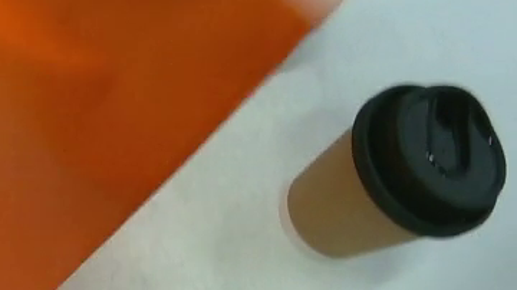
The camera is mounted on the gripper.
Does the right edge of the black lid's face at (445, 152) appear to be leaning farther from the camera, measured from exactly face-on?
Yes
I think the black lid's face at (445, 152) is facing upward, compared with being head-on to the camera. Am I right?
Yes
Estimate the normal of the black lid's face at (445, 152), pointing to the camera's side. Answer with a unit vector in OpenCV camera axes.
x=0.55, y=-0.41, z=-0.73
